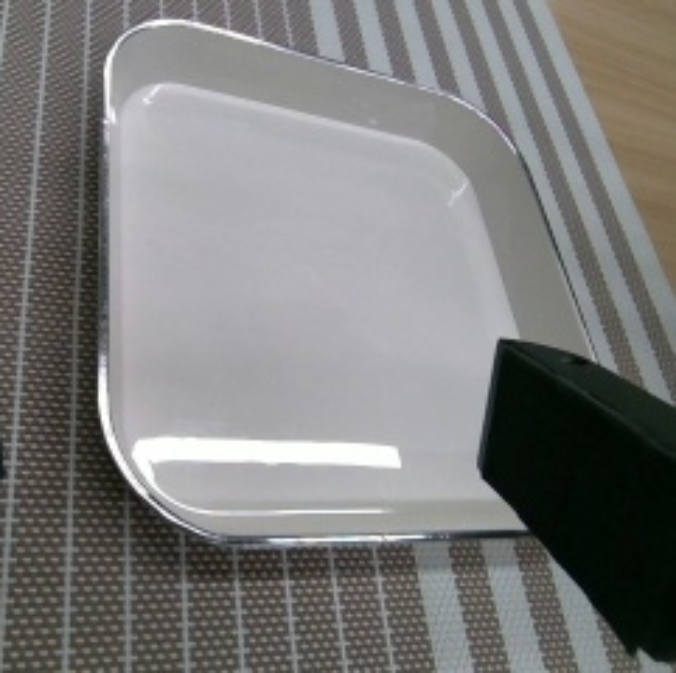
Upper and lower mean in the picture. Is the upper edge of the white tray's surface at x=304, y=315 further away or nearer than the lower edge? further away
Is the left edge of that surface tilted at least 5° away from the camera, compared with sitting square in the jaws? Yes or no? no
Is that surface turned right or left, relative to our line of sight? right
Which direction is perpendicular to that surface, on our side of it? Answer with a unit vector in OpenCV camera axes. x=0.53, y=-0.40, z=-0.75
